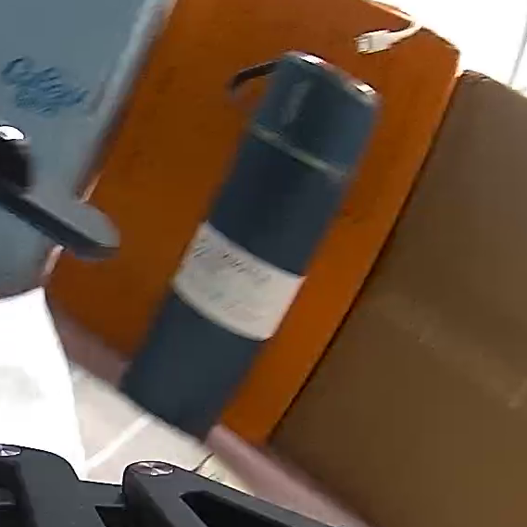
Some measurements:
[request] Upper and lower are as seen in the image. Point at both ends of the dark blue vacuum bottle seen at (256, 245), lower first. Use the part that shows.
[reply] (164, 420) and (332, 65)
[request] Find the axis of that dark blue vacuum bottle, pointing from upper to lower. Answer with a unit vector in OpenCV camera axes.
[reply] (-0.45, 0.87, 0.19)
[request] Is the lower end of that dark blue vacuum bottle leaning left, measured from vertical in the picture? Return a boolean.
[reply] True
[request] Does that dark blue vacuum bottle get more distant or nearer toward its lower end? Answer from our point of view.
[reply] More distant.
